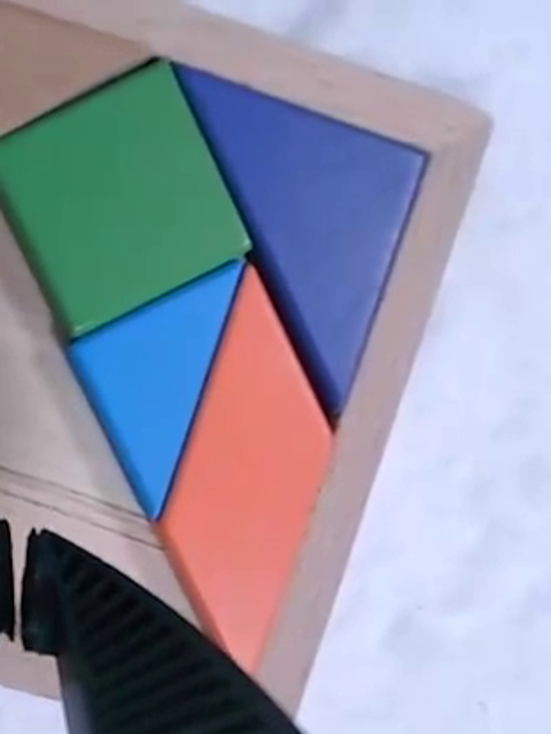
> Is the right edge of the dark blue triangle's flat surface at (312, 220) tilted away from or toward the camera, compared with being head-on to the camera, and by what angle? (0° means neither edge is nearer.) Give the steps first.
Normal (right, down, forward): x=0.36, y=-0.02, z=-0.93
Result: away by 24°
